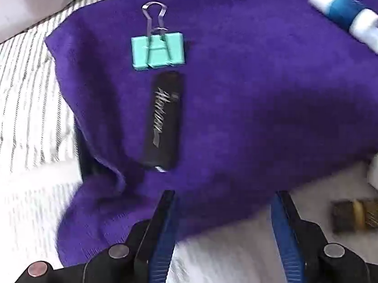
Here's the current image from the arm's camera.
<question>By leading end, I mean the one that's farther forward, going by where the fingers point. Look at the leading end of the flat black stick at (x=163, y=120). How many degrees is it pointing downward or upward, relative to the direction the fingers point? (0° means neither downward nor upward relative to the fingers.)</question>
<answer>up by 45 degrees</answer>
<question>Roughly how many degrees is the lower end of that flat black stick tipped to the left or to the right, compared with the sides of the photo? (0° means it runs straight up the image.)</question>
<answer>left by 4 degrees</answer>
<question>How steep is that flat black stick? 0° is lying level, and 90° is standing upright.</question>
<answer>1 degree</answer>
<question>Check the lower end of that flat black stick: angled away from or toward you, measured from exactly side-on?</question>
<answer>toward</answer>
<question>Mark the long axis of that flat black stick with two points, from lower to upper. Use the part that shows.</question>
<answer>(x=160, y=170) and (x=168, y=69)</answer>
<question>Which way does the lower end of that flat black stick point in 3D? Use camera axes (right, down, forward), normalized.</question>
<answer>(-0.01, 0.89, -0.46)</answer>
